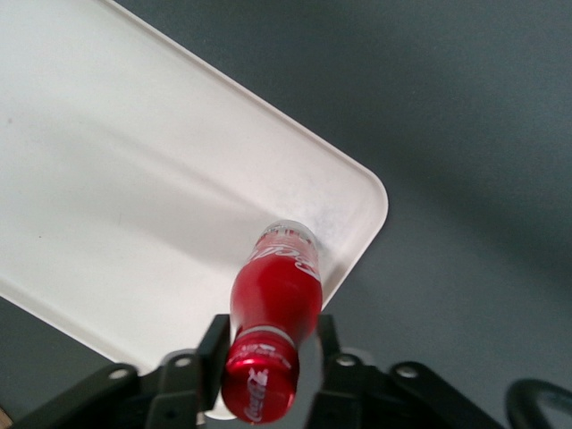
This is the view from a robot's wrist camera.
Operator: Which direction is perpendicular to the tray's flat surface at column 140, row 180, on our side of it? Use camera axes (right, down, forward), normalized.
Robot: (-0.02, 0.16, -0.99)
